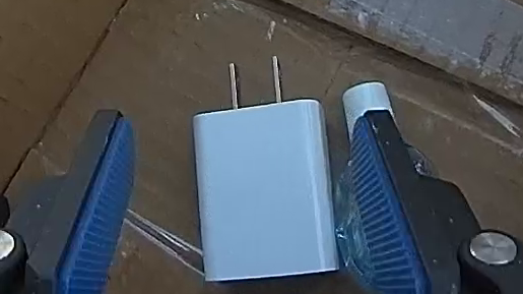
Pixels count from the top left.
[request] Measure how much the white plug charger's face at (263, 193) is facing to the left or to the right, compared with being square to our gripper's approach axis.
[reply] 16° to the left
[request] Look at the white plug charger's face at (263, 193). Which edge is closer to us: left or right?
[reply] the right edge
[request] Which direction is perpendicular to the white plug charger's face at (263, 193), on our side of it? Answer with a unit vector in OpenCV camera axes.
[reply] [-0.18, -0.15, -0.97]
